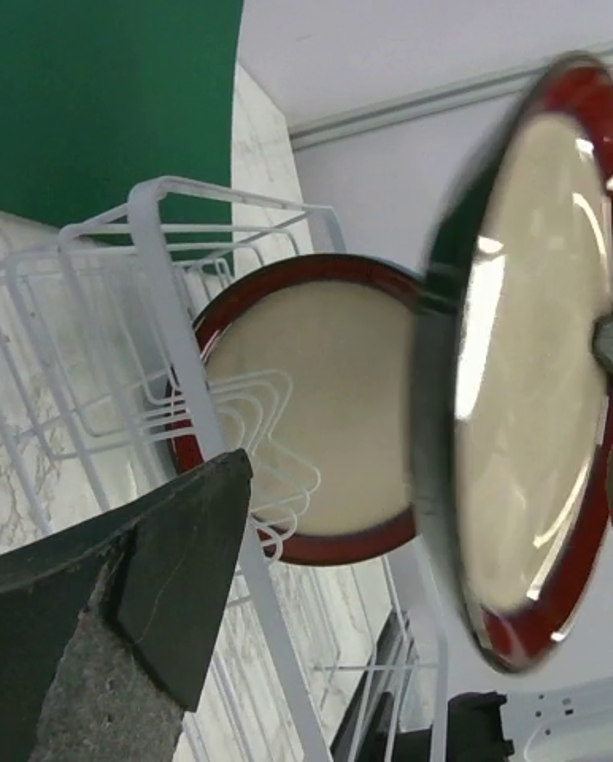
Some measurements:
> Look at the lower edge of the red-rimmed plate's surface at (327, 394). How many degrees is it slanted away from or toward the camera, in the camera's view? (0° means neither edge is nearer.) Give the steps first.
Normal (right, down, forward): (-0.01, 0.11, -0.99)
Result: away by 7 degrees
